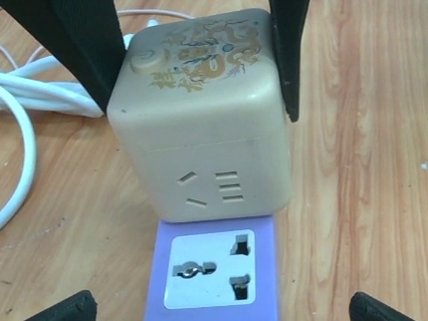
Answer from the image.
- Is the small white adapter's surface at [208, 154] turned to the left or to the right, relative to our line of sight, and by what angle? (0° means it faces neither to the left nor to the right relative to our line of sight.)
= To the left by 6°
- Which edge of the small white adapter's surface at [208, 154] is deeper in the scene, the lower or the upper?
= The lower edge
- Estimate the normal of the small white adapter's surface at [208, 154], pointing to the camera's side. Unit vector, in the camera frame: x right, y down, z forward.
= [-0.07, 0.67, -0.74]
